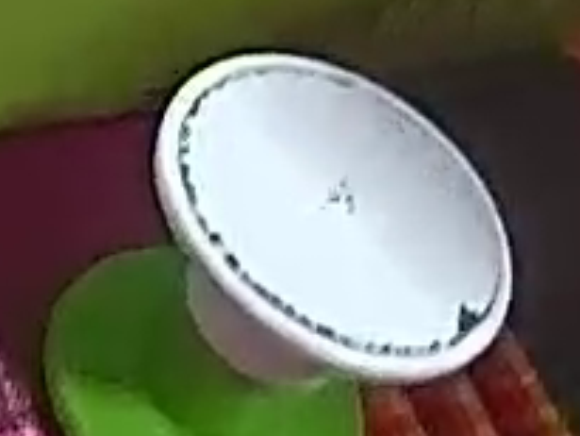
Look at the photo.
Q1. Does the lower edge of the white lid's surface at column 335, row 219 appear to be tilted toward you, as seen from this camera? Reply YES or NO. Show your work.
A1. Normal (right, down, forward): [0.42, -0.63, -0.65]
Result: YES

